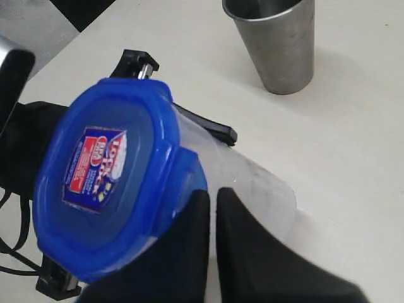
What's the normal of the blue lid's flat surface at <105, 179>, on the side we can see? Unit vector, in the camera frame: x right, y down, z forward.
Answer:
[-0.55, -0.25, -0.79]
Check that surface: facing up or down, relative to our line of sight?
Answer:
Up
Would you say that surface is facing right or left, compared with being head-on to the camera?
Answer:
Left
